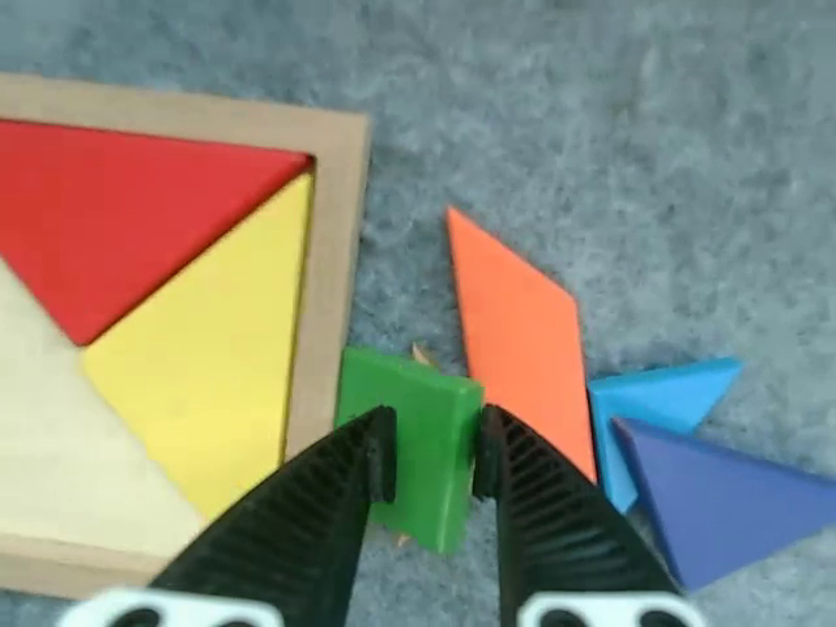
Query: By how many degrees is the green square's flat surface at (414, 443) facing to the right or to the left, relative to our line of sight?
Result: 38 degrees left.
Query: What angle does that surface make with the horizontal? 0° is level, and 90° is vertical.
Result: 34 degrees.
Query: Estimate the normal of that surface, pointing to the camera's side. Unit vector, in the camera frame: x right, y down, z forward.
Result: (-0.60, 0.02, -0.80)
